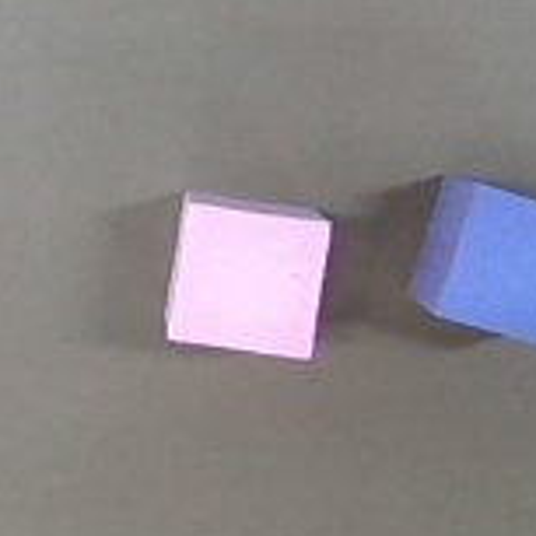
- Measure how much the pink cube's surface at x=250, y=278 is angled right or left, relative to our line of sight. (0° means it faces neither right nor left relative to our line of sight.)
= 5 deg right
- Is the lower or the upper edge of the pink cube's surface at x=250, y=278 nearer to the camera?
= Upper
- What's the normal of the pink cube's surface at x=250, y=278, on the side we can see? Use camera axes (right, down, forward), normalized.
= x=0.10, y=0.13, z=-0.99
